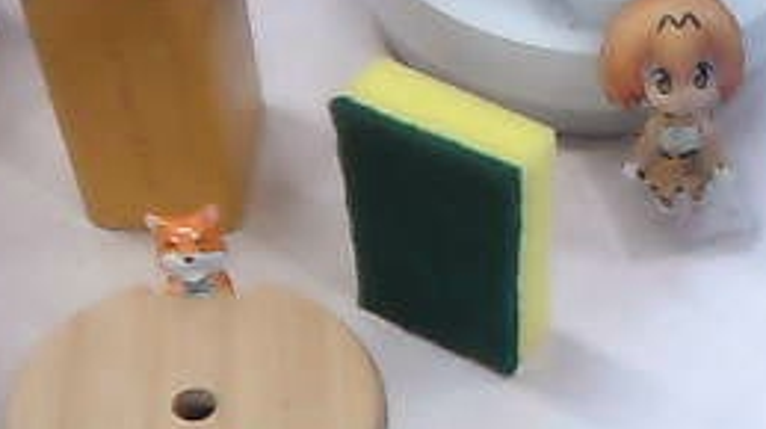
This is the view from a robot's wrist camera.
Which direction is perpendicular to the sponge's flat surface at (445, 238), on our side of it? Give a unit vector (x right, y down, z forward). x=-0.52, y=0.60, z=-0.61
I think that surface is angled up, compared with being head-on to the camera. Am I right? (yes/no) no
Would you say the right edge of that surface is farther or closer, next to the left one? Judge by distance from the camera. closer
